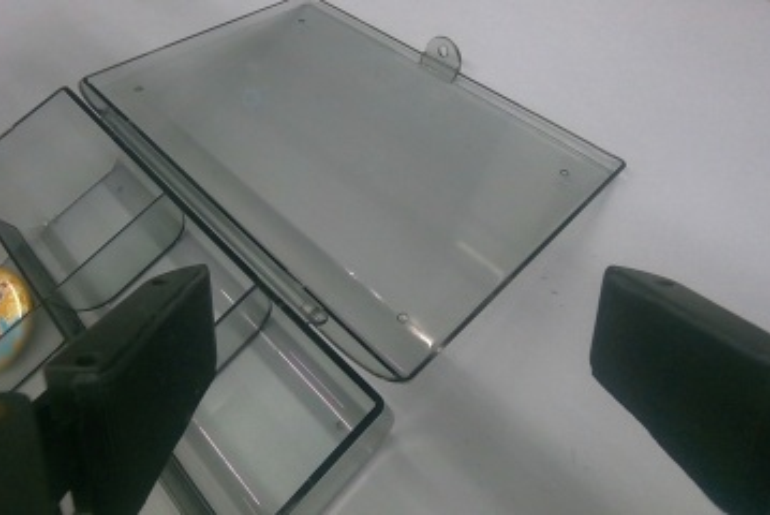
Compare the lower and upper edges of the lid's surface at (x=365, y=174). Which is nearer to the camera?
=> lower
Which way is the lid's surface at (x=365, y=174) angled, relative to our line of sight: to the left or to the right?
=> left
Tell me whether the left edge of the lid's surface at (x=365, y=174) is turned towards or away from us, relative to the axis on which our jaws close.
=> away
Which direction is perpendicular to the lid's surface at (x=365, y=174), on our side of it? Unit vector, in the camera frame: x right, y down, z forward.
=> (-0.12, -0.41, -0.90)
